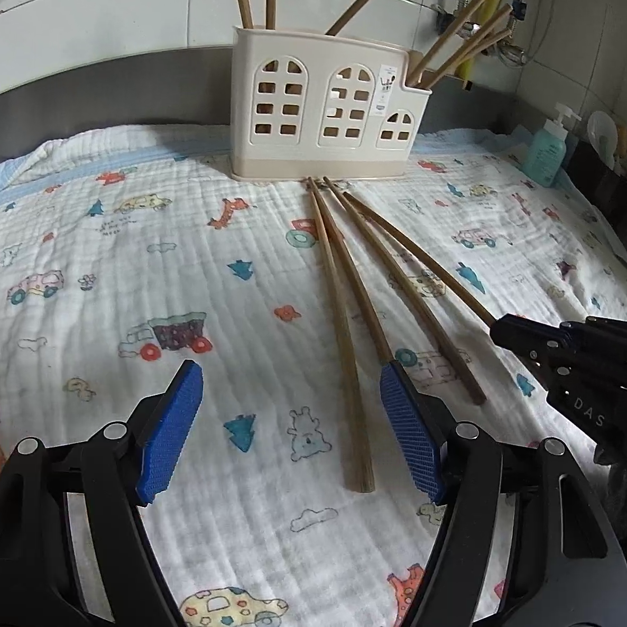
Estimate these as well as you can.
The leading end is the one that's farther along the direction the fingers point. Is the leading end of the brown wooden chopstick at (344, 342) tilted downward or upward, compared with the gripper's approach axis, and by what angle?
Up by 34°.
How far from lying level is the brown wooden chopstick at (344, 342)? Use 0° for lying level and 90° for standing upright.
1°.
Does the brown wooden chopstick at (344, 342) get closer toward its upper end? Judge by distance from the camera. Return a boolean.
False
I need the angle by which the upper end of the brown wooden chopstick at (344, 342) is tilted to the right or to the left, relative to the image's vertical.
Left by 10°.
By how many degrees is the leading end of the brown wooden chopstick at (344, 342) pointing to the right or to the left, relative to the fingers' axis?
Left by 4°.
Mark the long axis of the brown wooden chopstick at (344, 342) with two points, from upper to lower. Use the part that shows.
(314, 192) and (367, 492)
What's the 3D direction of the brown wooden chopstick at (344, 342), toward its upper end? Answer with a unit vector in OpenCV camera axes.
[-0.11, -0.81, 0.57]
